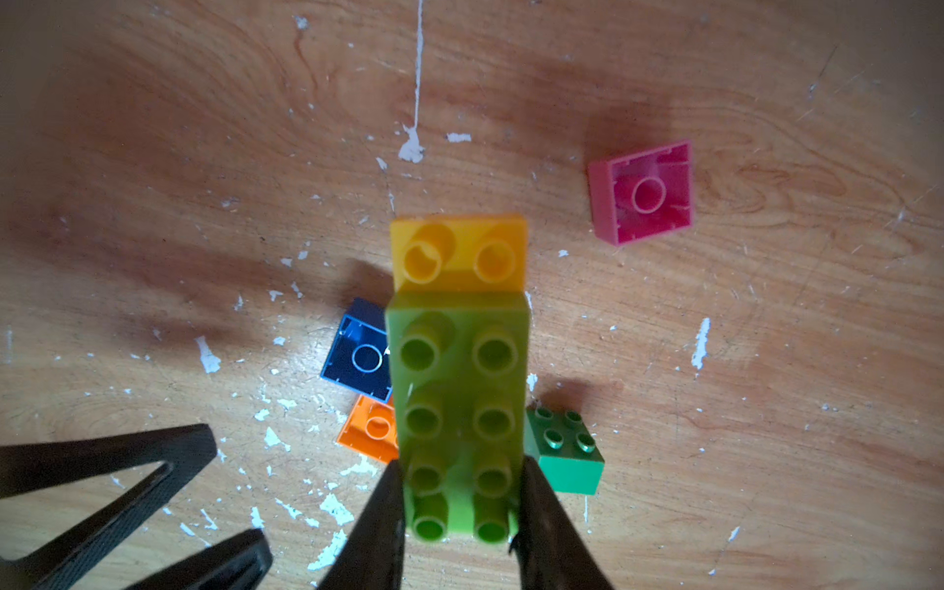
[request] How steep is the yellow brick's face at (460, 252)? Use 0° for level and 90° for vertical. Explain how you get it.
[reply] Normal (right, down, forward): [-0.04, 0.32, -0.95]
Up: [0.07, 0.33, -0.94]
Result: 6°
